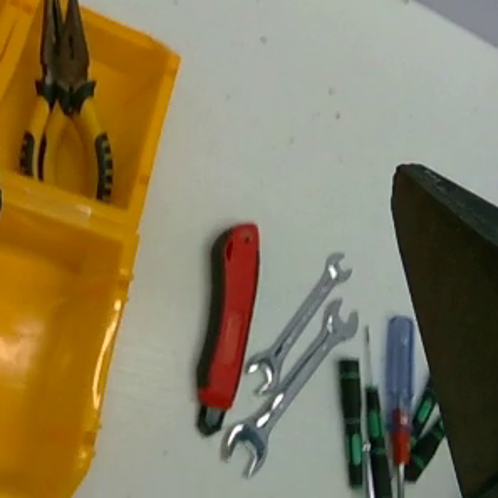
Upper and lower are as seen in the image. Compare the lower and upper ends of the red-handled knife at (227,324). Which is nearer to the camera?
the lower end
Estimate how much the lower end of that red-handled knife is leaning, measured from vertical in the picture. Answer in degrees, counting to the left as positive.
10
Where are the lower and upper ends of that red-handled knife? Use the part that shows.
(208,435) and (244,222)
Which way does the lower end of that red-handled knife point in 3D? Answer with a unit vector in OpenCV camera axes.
(-0.16, 0.95, -0.25)
